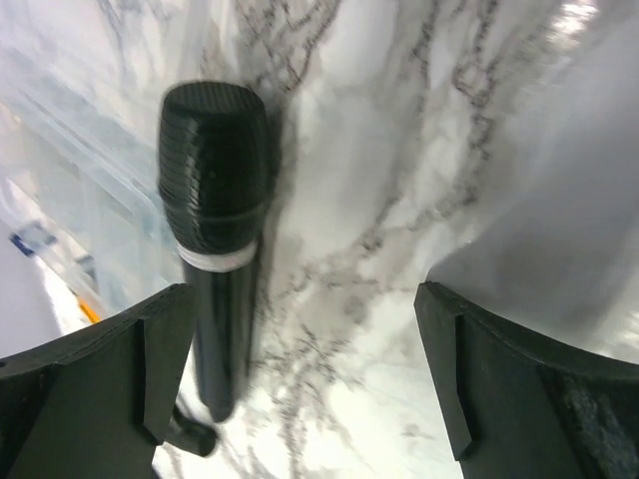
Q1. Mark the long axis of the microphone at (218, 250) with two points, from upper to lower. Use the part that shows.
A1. (208, 82) and (230, 420)

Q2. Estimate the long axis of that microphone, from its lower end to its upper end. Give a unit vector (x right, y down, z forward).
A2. [0.12, -0.75, -0.66]

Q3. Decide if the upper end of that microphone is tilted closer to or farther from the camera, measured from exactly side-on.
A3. Closer.

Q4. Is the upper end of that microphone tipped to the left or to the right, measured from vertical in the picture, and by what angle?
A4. 4° left.

